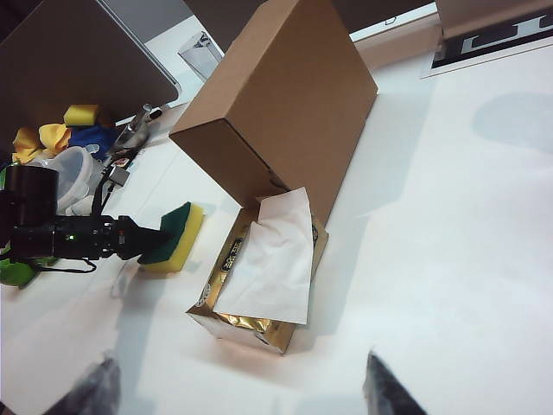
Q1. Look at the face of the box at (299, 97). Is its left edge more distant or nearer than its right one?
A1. nearer

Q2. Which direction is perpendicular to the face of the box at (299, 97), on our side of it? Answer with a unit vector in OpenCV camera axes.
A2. x=0.73, y=-0.05, z=-0.68

